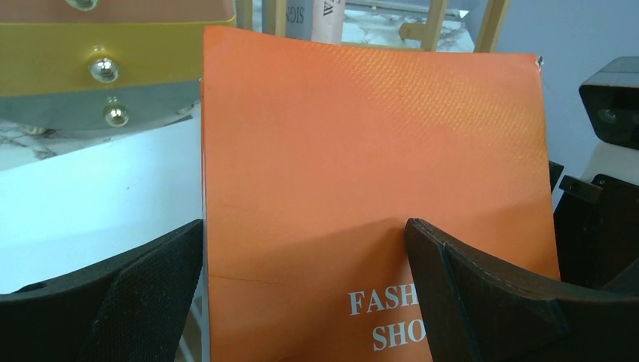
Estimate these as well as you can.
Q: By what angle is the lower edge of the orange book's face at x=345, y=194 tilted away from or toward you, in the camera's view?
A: Toward me by 4 deg
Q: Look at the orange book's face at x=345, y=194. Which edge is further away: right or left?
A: The right edge
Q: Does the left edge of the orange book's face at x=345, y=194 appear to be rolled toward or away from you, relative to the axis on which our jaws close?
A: Toward me
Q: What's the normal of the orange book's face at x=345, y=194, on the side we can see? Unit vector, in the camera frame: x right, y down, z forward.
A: [0.24, -0.11, -0.96]
